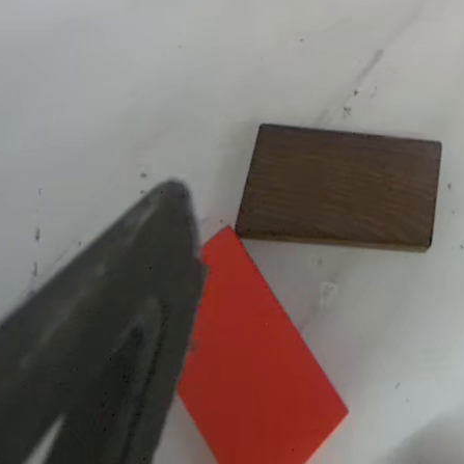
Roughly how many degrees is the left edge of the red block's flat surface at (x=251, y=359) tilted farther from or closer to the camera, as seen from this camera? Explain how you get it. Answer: Normal (right, down, forward): (-0.10, -0.13, -0.99)
Result: 4° farther.
